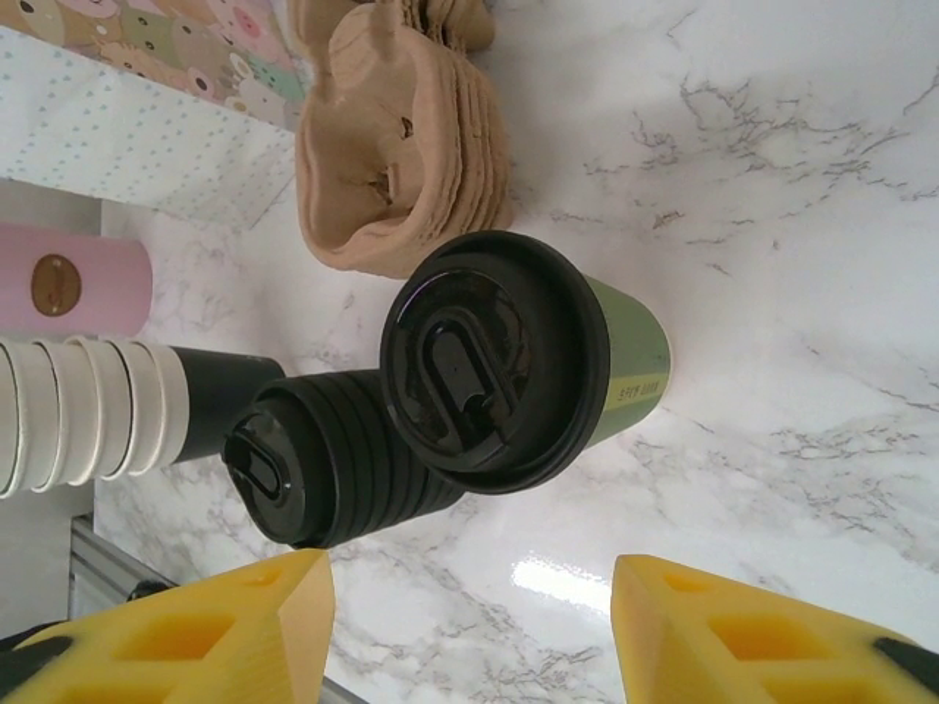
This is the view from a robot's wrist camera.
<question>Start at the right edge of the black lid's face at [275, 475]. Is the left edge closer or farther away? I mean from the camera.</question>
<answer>Farther away</answer>
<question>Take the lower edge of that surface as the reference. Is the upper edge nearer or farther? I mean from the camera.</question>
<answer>Nearer</answer>
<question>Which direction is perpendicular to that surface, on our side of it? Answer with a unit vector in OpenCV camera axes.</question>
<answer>[-0.65, 0.14, -0.74]</answer>
